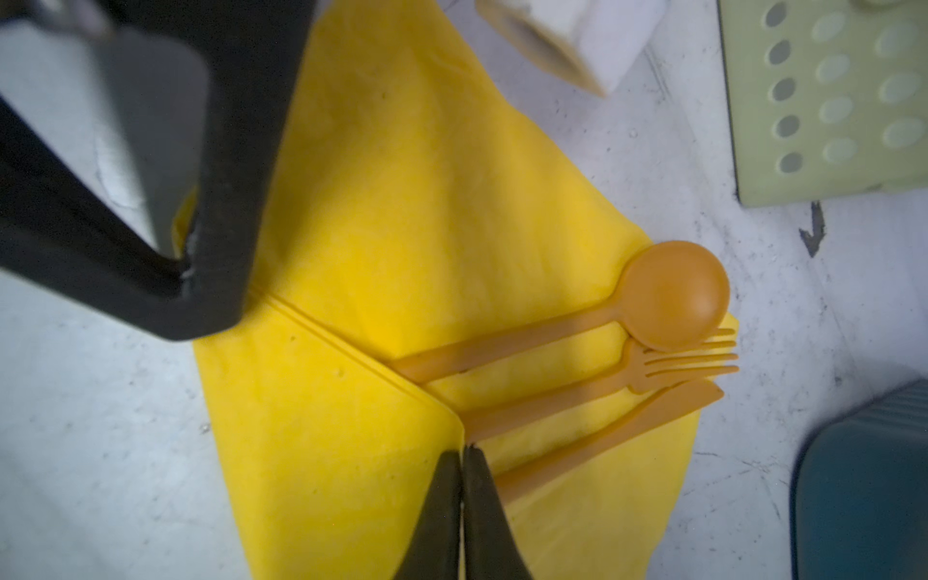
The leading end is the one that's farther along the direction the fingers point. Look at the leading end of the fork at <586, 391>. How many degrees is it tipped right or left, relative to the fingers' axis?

right by 70 degrees

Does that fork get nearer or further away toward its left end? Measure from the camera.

nearer

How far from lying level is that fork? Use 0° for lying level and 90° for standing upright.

1 degree

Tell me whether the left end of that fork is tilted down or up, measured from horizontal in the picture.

down

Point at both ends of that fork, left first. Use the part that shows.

<462, 428> and <737, 345>

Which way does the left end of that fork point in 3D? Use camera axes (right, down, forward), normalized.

(-0.93, 0.13, -0.36)

